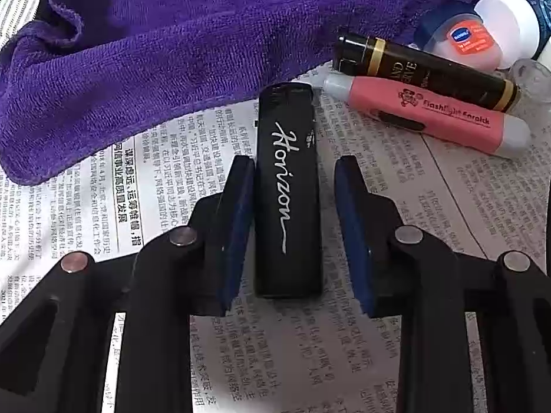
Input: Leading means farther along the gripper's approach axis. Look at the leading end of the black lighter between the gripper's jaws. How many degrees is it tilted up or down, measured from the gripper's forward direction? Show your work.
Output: Ends: upper 289,82; lower 289,298
Axis, lower to upper (right, down, forward): [0.02, -0.98, 0.22]
Fingers: [0.03, -0.59, 0.81]
Result: up by 41°
